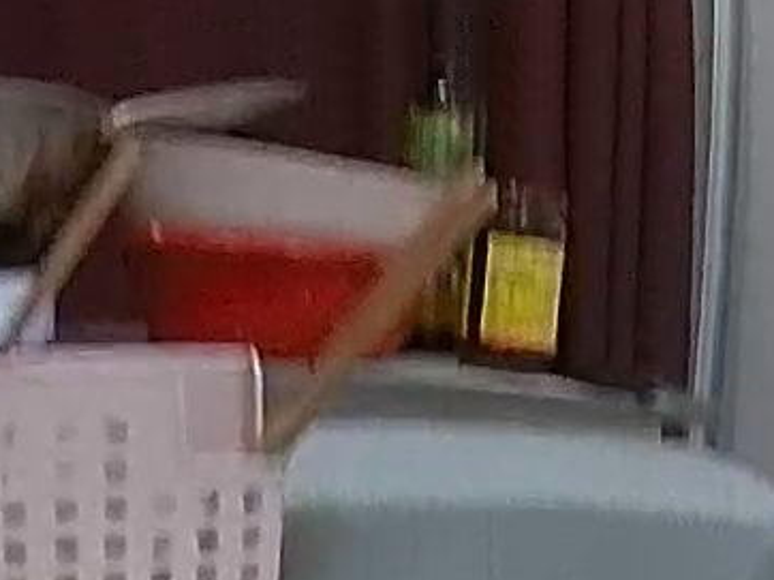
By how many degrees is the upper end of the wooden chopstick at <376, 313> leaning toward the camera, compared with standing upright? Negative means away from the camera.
9

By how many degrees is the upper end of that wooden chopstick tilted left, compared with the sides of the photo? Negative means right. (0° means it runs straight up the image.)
-39

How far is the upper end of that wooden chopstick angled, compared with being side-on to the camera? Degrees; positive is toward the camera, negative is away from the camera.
8

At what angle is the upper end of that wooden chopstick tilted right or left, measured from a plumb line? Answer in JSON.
{"direction": "right", "degrees": 34}

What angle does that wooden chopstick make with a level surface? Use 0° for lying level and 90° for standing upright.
56°.

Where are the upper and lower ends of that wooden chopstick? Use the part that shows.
<487, 177> and <266, 453>

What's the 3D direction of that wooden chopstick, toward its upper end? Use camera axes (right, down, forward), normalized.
[0.61, -0.79, -0.13]

